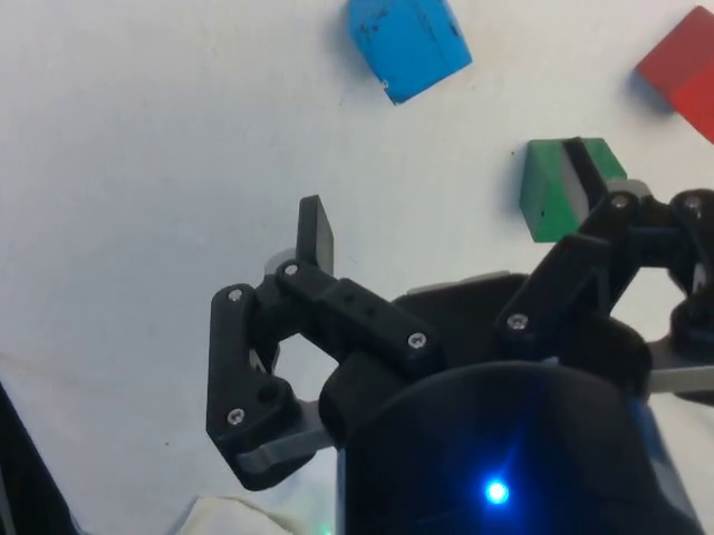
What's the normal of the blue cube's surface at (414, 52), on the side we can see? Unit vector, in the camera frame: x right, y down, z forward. (0.01, 0.65, -0.76)
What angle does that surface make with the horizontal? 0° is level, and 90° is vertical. 3 degrees.
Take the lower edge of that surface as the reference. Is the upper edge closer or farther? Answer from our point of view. Closer.
